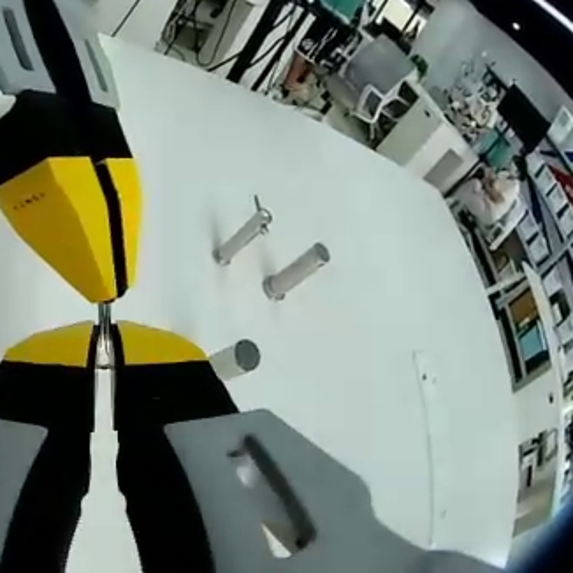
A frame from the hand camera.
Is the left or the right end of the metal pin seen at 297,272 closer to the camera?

The right end

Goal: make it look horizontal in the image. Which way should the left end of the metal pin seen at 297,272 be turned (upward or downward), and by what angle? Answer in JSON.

{"turn": "up", "degrees": 36}

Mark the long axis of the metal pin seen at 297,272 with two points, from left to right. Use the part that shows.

266,293 and 327,248

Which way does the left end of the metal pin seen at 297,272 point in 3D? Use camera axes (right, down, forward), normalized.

x=-0.69, y=0.44, z=0.58

